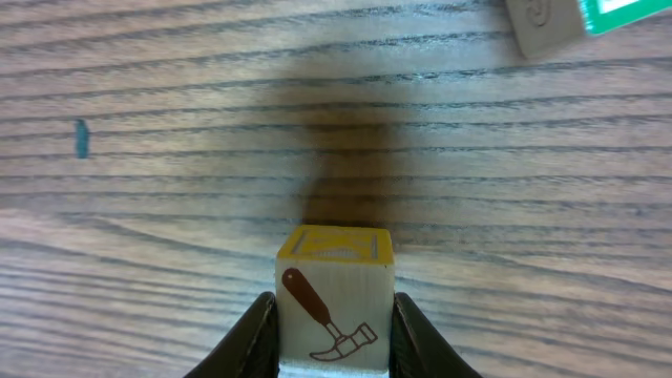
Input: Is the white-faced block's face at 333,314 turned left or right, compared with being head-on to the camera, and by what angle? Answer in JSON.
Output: {"direction": "left", "degrees": 6}
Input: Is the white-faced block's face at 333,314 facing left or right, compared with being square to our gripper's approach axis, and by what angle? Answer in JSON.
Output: {"direction": "left", "degrees": 5}
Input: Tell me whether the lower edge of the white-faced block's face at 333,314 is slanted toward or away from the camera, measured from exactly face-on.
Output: away
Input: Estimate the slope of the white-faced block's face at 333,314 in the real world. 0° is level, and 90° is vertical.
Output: 6°
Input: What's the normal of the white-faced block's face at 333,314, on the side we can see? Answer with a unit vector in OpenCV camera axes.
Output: (-0.08, 0.11, -0.99)
